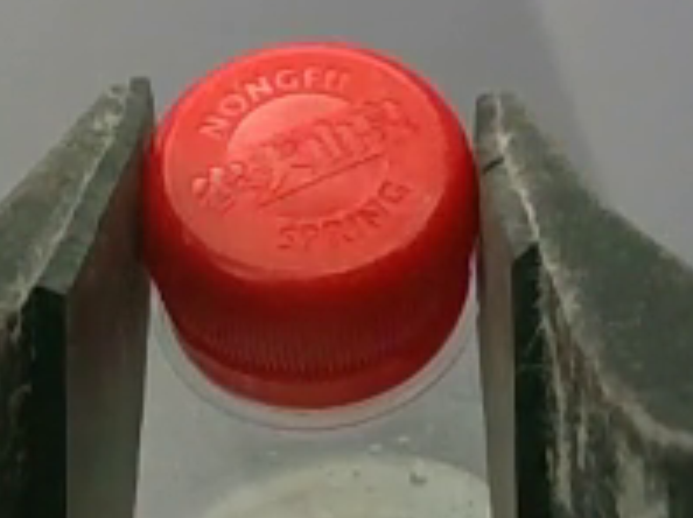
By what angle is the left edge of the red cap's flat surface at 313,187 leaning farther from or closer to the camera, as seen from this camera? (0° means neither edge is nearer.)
7° farther from the camera
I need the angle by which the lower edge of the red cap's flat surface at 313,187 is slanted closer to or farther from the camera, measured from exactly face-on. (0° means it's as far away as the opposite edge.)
28° closer to the camera
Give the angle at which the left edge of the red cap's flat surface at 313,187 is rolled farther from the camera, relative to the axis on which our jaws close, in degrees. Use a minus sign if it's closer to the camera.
3
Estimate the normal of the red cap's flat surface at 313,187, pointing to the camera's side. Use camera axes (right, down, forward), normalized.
(-0.09, -0.42, -0.90)
